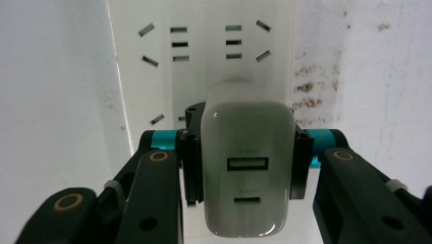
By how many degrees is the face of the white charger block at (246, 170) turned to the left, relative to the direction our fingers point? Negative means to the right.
0
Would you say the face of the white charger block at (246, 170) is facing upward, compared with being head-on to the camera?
No
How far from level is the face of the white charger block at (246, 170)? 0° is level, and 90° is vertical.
6 degrees
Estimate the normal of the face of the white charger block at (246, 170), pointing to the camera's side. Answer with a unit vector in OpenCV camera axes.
(0.01, 0.24, -0.97)
